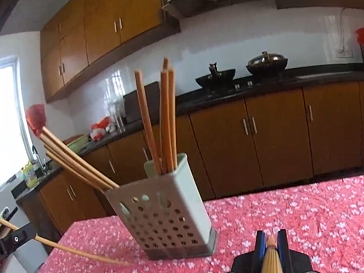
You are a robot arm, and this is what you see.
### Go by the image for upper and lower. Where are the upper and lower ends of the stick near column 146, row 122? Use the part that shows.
column 138, row 70 and column 160, row 174

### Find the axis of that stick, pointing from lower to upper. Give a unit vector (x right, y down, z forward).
x=-0.13, y=-0.80, z=-0.59

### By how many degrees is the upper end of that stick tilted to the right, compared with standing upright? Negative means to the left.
5

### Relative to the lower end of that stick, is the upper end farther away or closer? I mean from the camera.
Closer.

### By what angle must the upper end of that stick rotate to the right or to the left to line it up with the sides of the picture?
Turn it 12° to the right.

